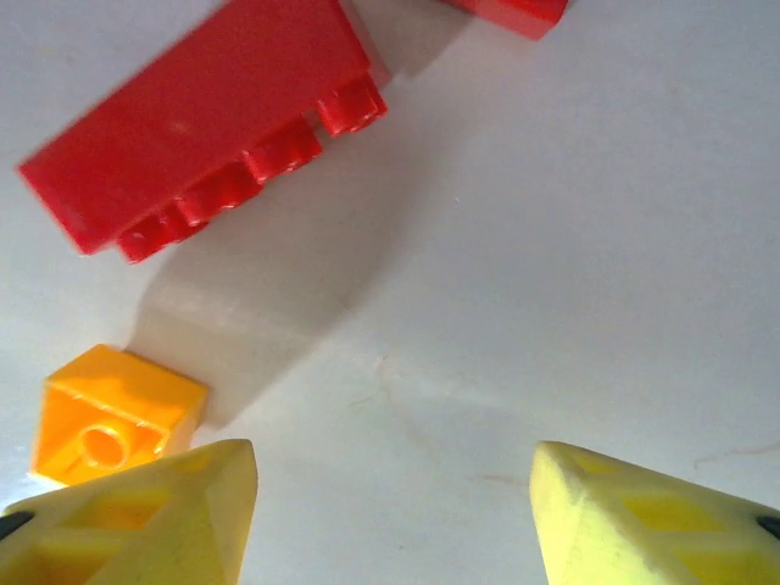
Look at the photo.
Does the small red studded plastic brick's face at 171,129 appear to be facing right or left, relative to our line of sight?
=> Left.
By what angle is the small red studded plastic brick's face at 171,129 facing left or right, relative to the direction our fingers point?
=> 5 degrees left.
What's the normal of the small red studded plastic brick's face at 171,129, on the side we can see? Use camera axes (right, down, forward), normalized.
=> (-0.10, 0.33, -0.94)
